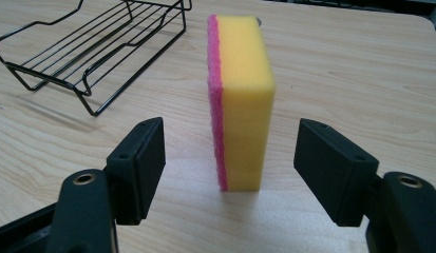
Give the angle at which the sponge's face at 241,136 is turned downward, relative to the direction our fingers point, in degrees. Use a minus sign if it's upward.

32

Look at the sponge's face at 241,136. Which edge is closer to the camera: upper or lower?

Upper.

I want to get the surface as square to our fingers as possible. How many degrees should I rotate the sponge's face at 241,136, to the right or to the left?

Turn it 1 degree left.

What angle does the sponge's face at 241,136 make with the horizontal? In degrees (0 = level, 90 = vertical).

89 degrees.

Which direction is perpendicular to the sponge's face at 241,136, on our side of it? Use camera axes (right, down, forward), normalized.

(0.03, 0.76, -0.64)

